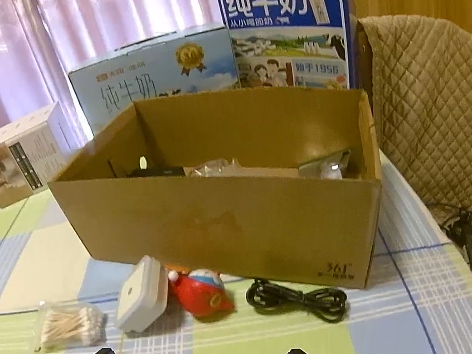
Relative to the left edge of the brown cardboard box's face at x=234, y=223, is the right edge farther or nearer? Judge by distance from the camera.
Nearer

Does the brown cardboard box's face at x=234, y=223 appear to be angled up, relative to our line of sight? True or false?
False

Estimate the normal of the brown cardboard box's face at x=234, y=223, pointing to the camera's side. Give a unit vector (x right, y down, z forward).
[-0.24, 0.58, -0.78]

